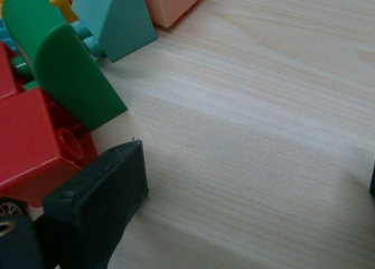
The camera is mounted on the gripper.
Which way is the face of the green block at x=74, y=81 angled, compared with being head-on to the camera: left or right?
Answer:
right
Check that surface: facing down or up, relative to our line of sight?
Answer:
down
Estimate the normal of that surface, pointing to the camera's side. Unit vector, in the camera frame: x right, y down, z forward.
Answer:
(0.57, 0.68, -0.47)
